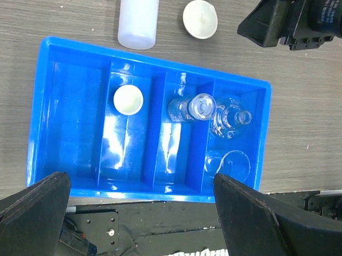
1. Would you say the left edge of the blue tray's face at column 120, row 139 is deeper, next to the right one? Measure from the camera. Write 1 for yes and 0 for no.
0
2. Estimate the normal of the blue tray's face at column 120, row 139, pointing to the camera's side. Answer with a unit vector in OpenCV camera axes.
x=0.35, y=0.01, z=-0.94
